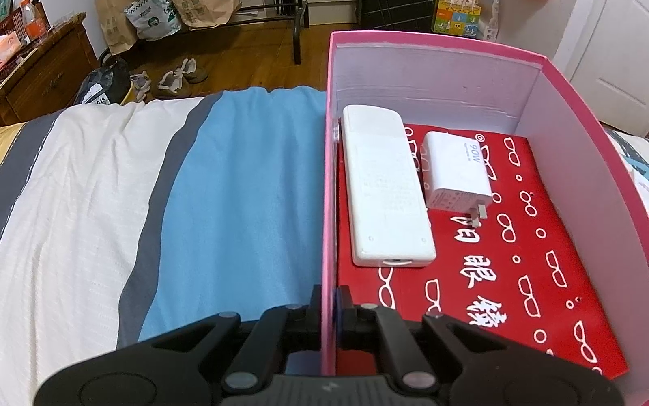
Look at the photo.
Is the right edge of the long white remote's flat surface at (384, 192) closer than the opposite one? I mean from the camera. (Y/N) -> N
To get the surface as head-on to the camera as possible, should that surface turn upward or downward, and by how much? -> Turn it downward by 33 degrees.
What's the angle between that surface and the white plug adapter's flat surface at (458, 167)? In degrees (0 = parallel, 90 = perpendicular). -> 10 degrees.
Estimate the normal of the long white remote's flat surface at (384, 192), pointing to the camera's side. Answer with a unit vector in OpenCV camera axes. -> [0.16, -0.49, -0.86]
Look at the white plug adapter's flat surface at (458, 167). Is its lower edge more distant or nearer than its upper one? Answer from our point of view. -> Nearer.
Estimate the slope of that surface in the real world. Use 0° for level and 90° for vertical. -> 3 degrees.
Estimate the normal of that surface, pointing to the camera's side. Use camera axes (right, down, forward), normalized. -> [0.00, -0.53, -0.85]
